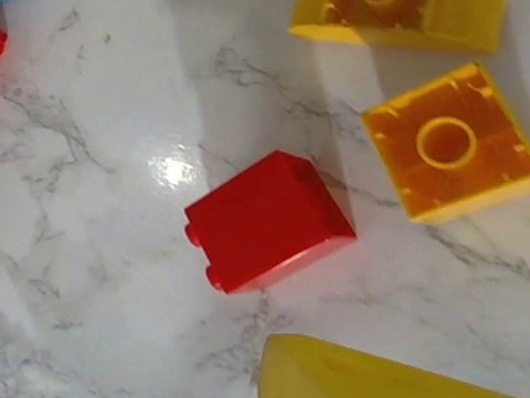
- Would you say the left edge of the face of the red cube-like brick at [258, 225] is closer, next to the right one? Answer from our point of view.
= No
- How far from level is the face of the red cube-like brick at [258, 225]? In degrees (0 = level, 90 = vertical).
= 0°
